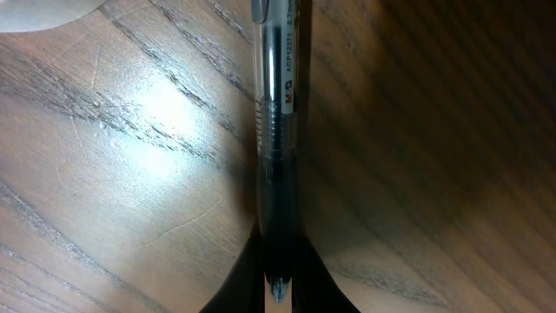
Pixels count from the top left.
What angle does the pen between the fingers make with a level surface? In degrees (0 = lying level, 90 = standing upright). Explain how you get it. Ends: lower 278,301; upper 275,0
Axis, upper to lower (right, down, forward): x=0.01, y=0.91, z=0.41
Up: x=0.00, y=0.42, z=-0.91
Result: 1 degree
